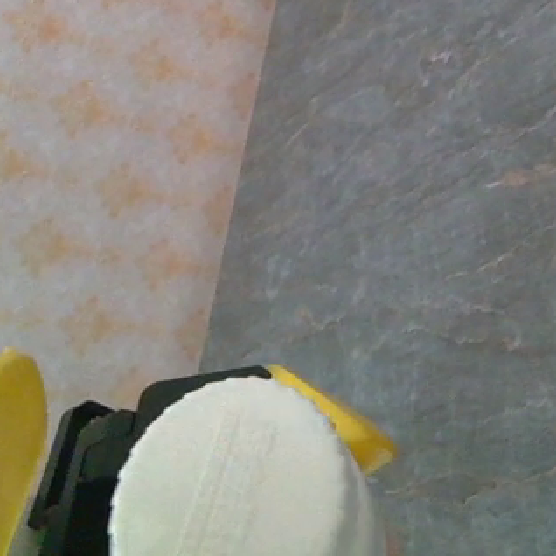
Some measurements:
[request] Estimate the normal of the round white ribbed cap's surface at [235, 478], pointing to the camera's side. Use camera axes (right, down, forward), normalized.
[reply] [-0.18, -0.48, -0.86]
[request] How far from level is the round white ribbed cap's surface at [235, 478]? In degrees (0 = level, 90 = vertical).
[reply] 49°
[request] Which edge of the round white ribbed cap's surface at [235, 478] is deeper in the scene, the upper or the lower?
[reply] the upper edge
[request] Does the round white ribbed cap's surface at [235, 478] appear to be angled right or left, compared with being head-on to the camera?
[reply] left
